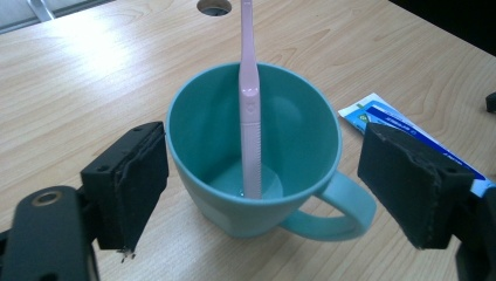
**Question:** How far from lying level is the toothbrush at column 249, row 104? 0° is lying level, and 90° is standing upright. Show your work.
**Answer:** Ends: upper column 245, row 0; lower column 253, row 198
Axis, lower to upper (right, down, forward): (-0.04, -0.94, -0.33)
Up: (0.09, -0.54, -0.84)
Result: 51°.

